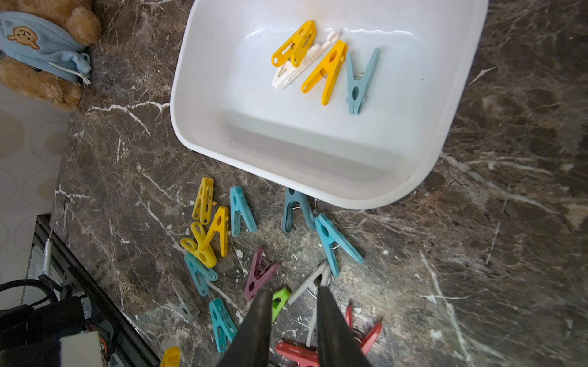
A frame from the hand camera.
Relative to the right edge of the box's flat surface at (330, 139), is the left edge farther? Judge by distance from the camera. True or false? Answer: true
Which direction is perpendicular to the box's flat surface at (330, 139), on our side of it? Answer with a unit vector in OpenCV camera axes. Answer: (-0.41, -0.02, -0.91)
